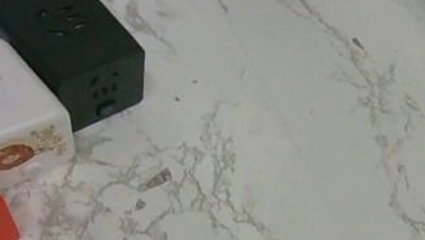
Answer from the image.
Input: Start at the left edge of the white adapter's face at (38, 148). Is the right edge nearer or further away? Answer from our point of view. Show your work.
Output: Normal (right, down, forward): [0.58, 0.72, -0.38]
Result: further away
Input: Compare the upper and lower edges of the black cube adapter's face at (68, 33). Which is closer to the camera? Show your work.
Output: Normal (right, down, forward): [0.17, -0.56, -0.81]
Result: lower
